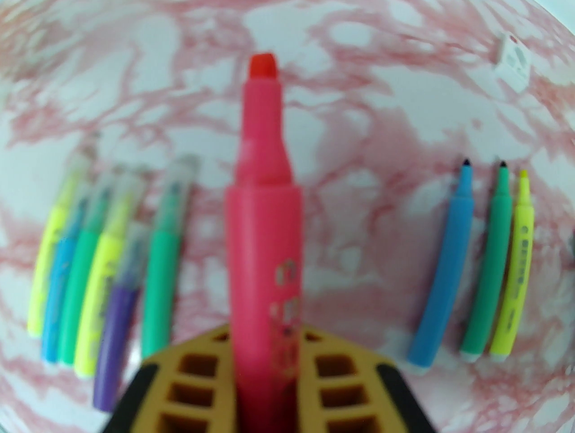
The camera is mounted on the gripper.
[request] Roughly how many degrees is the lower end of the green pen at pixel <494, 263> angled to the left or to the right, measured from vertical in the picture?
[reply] Left by 10 degrees
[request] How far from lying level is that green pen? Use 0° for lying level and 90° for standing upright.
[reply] 1 degree
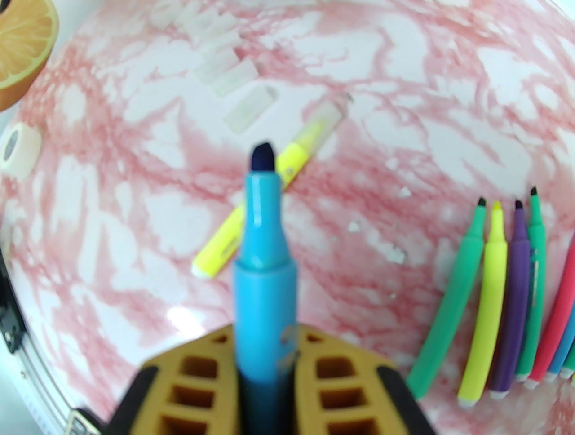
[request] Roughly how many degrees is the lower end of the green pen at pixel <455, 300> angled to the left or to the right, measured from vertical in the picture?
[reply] Left by 20 degrees
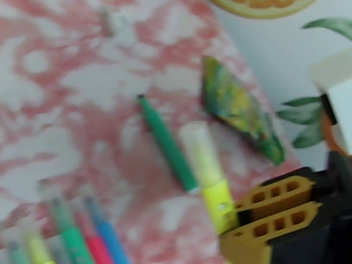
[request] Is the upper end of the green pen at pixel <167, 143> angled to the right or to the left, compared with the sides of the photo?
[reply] Left
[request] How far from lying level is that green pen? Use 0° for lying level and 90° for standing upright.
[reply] 0 degrees
